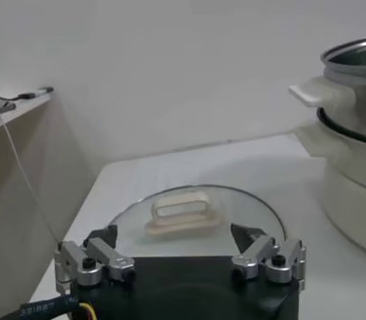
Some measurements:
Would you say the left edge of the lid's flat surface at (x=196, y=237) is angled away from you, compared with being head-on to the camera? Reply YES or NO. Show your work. Normal (right, down, forward): [-0.17, -0.89, -0.42]
Result: YES
